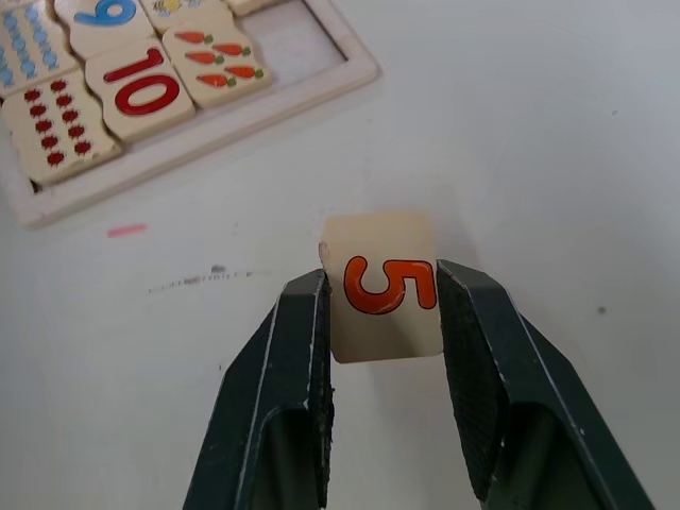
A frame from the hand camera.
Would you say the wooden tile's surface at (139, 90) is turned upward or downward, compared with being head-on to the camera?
upward
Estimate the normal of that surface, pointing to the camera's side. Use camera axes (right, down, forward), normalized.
x=0.03, y=-0.32, z=-0.95
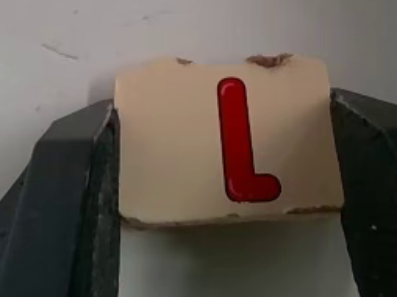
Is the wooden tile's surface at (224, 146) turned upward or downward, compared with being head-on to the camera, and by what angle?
upward by 17 deg
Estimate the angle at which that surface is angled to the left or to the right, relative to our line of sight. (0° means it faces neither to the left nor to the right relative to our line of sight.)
to the right by 4 deg
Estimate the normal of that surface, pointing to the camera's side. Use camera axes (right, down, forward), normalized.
x=0.02, y=-0.29, z=-0.96
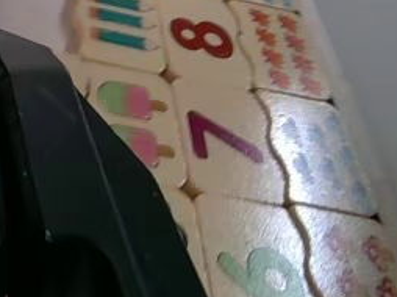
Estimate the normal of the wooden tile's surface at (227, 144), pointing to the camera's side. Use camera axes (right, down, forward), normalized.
x=0.50, y=-0.47, z=-0.73
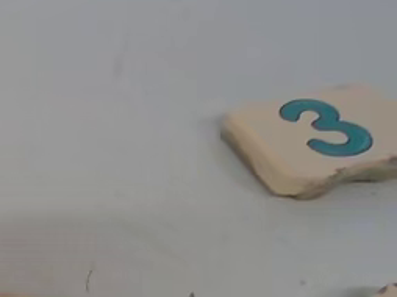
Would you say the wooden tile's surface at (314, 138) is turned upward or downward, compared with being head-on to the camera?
upward
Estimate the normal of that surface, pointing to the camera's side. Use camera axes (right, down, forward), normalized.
x=0.25, y=-0.79, z=-0.56
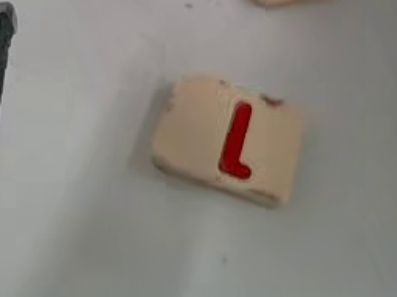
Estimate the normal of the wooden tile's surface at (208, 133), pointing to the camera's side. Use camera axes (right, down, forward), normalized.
x=0.13, y=-0.43, z=-0.90
